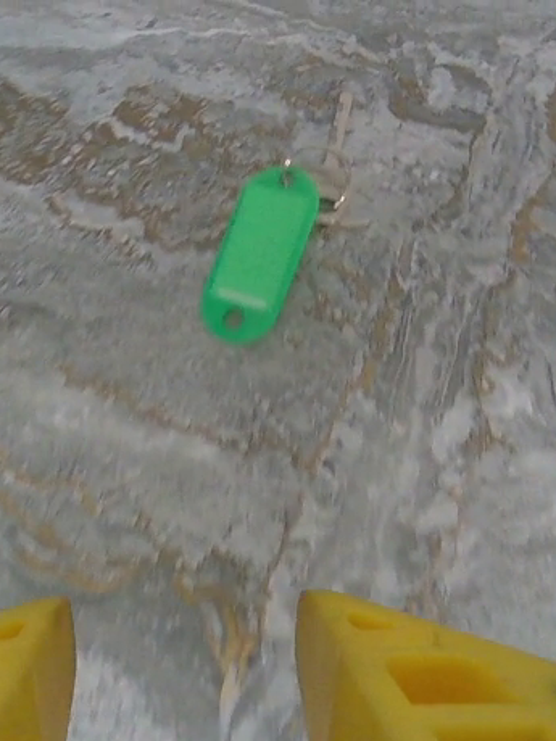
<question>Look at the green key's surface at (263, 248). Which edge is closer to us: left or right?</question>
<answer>Right</answer>
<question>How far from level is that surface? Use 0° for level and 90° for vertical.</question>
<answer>12°</answer>
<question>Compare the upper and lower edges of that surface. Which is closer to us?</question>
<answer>Lower</answer>
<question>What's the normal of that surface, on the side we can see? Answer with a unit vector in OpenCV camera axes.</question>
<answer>x=-0.16, y=-0.16, z=-0.97</answer>
